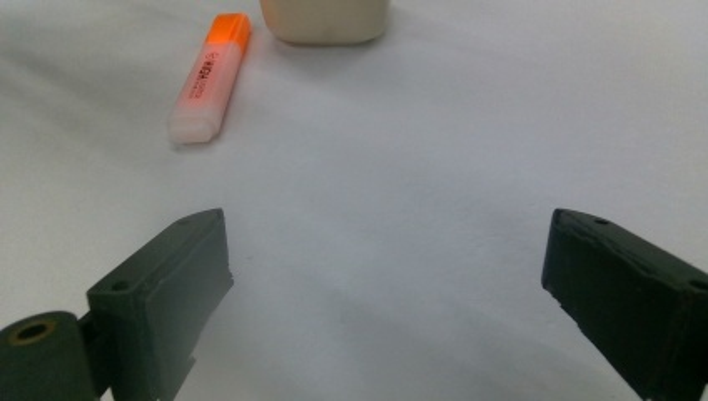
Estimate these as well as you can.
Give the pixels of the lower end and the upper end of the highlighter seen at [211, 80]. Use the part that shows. [187, 147] and [237, 10]
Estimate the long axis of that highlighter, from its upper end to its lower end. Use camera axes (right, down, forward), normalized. [0.03, 0.79, -0.62]
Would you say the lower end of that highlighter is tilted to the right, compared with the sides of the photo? No
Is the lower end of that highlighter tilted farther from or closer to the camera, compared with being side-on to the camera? Closer to the camera
